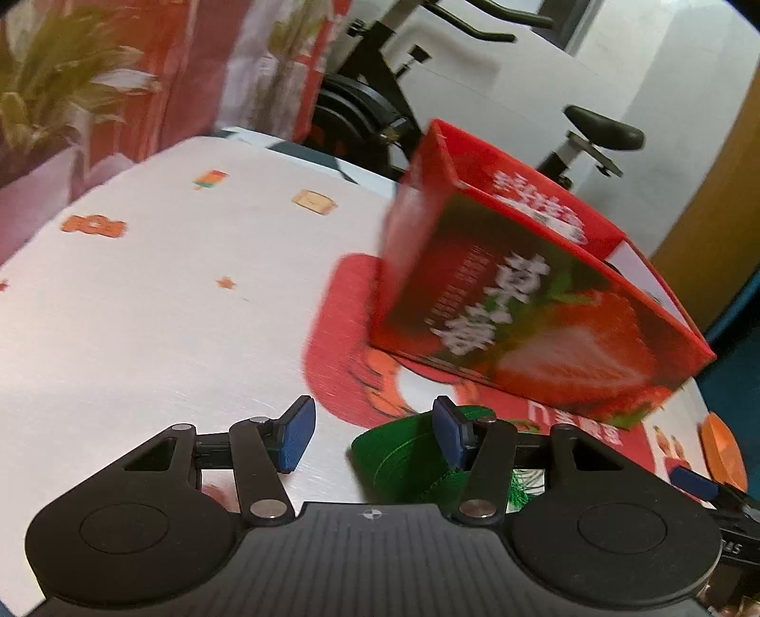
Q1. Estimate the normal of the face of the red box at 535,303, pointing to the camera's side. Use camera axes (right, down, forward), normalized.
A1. [-0.10, 0.63, -0.77]

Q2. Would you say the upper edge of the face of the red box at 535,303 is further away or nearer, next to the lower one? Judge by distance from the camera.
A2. nearer

